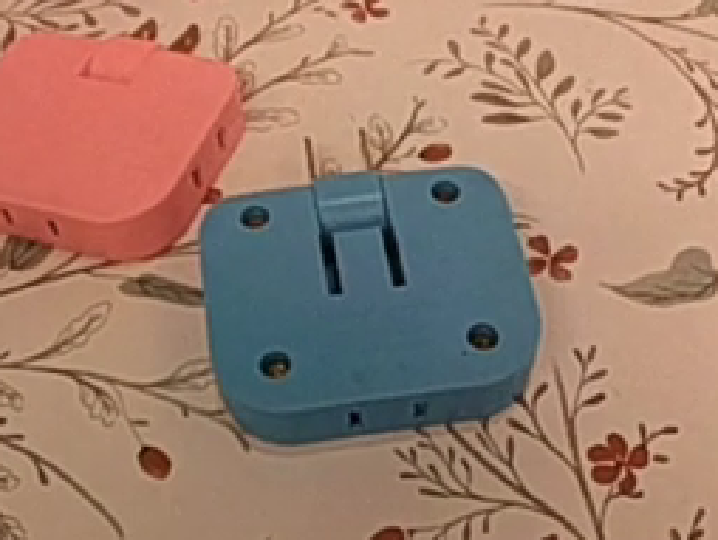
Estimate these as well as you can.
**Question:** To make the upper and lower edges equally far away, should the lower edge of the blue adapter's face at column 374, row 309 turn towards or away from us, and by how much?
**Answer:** Turn it 32° away from us

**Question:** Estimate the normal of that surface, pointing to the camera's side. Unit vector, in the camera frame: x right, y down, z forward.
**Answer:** x=-0.02, y=-0.56, z=-0.83

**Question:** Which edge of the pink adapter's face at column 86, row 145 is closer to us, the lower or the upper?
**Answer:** Lower

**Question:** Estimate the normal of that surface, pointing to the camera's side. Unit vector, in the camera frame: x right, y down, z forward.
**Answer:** x=-0.02, y=-0.56, z=-0.83

